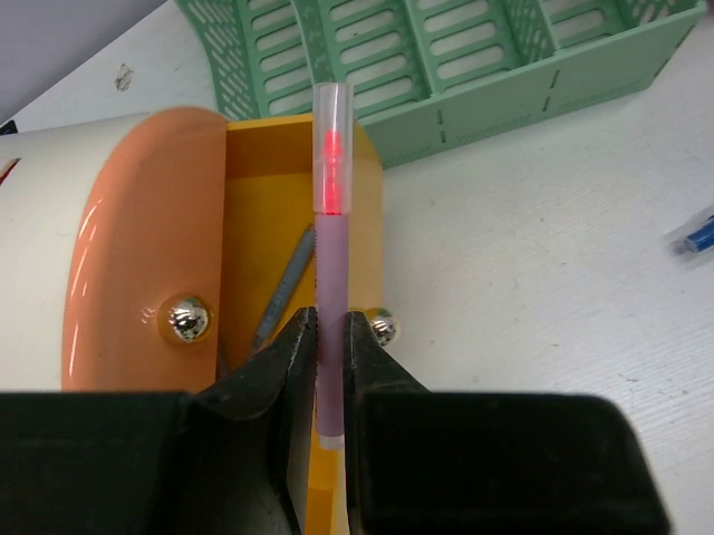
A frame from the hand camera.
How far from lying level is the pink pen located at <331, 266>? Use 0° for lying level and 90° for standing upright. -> 13°
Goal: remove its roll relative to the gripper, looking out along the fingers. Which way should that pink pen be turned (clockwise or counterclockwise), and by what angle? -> Turn it CCW by 1°
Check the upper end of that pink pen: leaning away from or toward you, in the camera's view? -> Toward
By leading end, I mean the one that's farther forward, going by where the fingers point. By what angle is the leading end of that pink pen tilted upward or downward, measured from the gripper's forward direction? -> Up by 47°
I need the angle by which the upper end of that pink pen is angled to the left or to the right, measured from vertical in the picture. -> Right by 1°
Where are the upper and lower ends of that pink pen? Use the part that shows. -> <333, 83> and <329, 448>
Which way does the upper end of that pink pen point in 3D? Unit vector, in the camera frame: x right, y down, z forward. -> x=0.02, y=-0.99, z=-0.12
